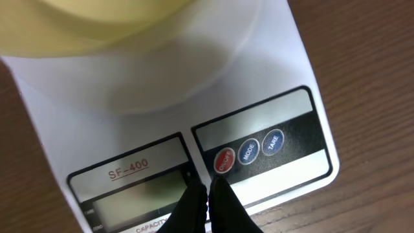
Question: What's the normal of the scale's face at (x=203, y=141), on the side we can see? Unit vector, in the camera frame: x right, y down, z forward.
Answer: x=0.04, y=0.12, z=-0.99

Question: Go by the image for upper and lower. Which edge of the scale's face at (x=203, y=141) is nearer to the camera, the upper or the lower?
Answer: Upper.

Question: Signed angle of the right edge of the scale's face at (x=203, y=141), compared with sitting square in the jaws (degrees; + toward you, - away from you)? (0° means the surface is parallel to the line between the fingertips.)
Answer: -3

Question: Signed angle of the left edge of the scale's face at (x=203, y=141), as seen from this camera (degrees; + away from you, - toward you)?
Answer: -2

